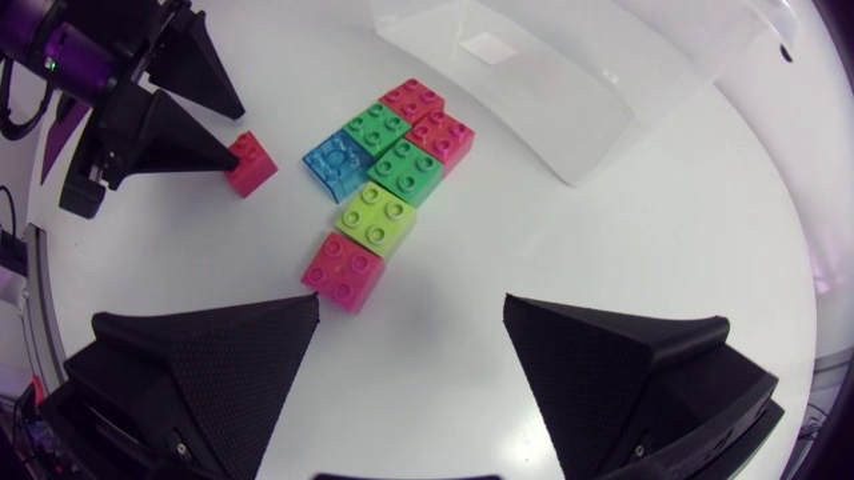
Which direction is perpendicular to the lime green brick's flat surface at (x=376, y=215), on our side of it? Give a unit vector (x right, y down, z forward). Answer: x=0.04, y=-0.31, z=-0.95
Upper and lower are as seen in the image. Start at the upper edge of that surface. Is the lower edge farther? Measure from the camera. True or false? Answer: false
